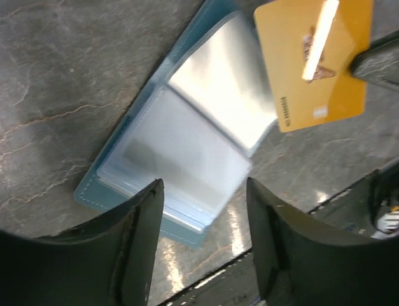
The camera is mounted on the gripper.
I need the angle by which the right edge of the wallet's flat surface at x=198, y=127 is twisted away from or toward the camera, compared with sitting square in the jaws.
33 degrees away
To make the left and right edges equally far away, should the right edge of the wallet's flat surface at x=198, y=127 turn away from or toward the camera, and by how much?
Turn it 32 degrees toward the camera
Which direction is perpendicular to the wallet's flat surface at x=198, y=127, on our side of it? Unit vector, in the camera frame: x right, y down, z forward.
[0.53, 0.20, -0.83]
